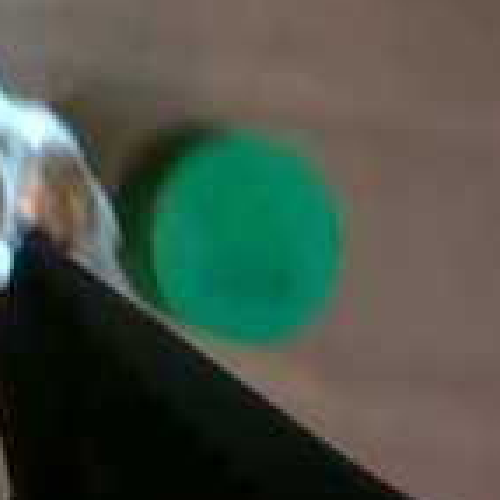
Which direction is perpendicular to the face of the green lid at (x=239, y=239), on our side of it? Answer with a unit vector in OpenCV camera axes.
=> [0.59, 0.20, -0.78]
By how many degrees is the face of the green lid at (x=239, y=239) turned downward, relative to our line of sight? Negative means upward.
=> 14
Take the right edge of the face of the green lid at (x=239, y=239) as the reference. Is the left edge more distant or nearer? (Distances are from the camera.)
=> nearer
